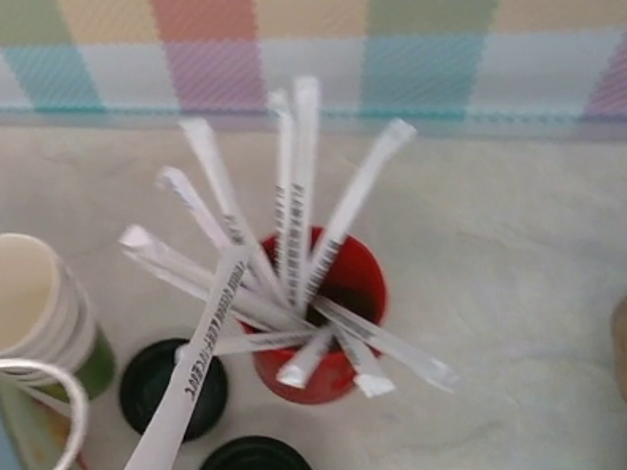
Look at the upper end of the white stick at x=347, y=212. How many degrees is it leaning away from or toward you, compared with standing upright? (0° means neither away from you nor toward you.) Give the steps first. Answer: Ends: upper x=397, y=118; lower x=300, y=298
Axis, lower to upper (right, down, forward): x=0.38, y=-0.79, z=-0.49
Up: x=-0.02, y=-0.49, z=-0.87
Result: Away by 30 degrees.
